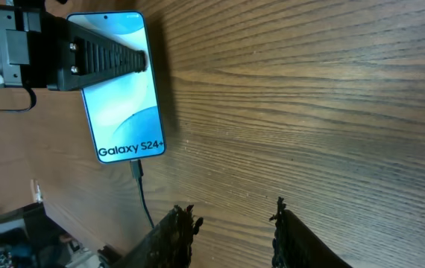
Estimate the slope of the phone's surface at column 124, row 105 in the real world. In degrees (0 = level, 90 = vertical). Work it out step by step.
Normal (right, down, forward): (0.17, 0.21, -0.96)
Up: (-0.65, 0.23, -0.73)
Result: 50°
